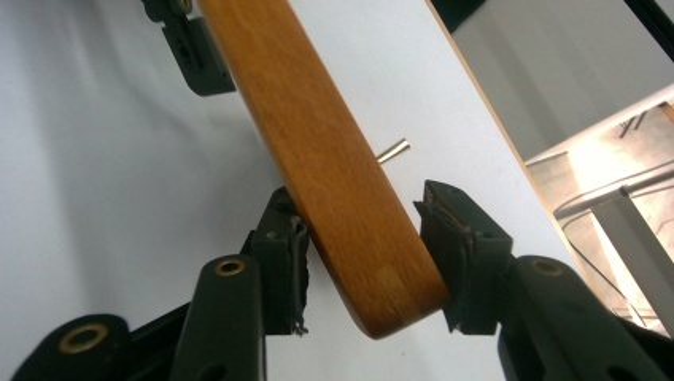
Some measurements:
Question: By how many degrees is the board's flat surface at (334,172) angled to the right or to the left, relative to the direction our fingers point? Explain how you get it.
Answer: Normal (right, down, forward): [0.06, -0.22, -0.97]
Fingers: [-0.01, -0.31, 0.95]
Result: right by 3 degrees

